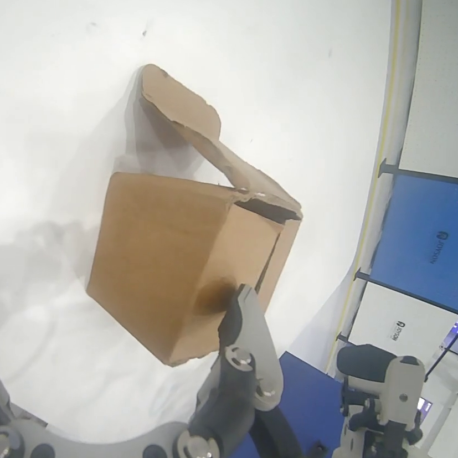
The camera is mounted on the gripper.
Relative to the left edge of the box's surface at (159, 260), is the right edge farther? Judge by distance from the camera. no
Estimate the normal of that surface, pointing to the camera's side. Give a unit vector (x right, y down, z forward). [-0.42, -0.07, -0.90]
